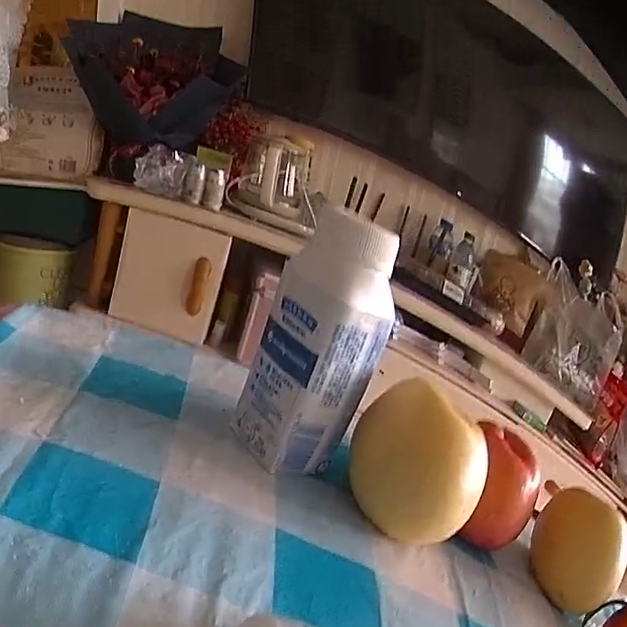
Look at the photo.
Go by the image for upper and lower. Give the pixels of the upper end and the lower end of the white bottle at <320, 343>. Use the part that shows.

<362, 215> and <266, 468>

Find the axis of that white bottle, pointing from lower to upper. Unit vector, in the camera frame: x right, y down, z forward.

[0.39, -0.91, -0.16]

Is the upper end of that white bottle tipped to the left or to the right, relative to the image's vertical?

Right.

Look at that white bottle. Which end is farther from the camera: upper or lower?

Lower.

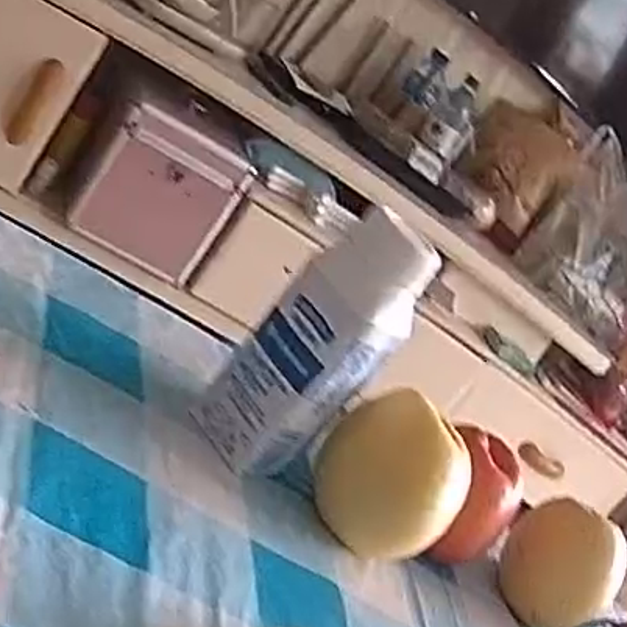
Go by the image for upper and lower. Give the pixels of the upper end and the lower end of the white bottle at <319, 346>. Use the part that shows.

<413, 230> and <220, 459>

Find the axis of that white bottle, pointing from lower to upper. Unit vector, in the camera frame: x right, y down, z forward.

[0.64, -0.74, -0.20]

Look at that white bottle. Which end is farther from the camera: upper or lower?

Lower.

